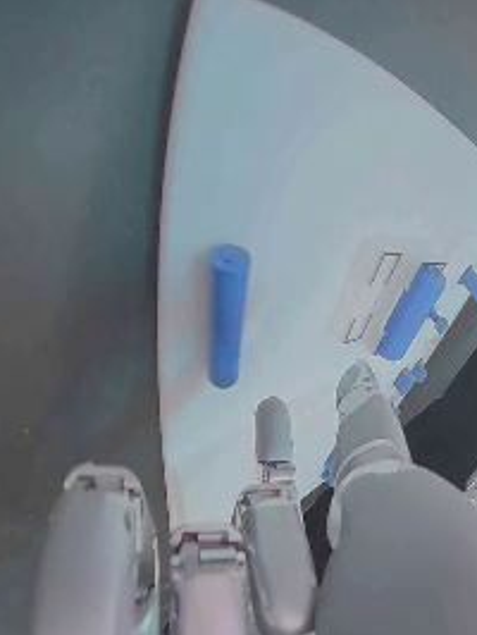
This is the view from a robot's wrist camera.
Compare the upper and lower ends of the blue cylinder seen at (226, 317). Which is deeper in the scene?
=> Lower.
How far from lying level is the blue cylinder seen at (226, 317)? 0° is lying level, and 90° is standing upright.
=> 3 degrees.
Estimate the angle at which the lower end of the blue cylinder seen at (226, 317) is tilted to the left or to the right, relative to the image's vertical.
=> 3 degrees left.
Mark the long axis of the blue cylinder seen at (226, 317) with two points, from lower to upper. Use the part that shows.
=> (223, 387) and (232, 245)
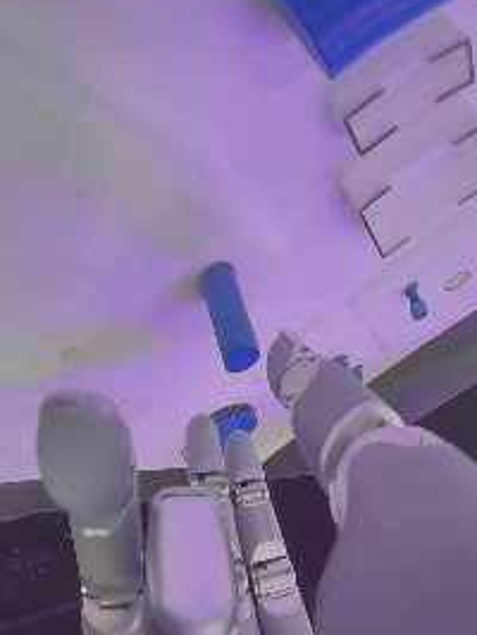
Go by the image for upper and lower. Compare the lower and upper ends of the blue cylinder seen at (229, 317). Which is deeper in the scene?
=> Upper.
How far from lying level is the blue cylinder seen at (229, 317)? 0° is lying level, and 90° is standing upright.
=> 86 degrees.
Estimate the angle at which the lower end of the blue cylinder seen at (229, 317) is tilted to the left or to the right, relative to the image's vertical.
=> 18 degrees right.
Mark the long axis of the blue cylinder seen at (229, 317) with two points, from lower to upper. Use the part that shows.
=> (246, 368) and (213, 265)
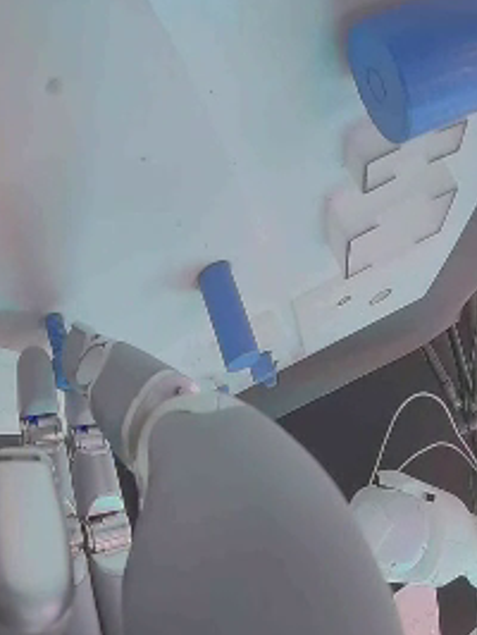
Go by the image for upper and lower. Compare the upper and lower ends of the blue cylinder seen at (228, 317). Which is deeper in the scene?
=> Upper.
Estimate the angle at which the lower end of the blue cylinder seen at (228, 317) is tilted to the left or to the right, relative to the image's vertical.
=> 17 degrees right.
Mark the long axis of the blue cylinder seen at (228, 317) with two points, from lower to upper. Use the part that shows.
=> (244, 369) and (211, 264)
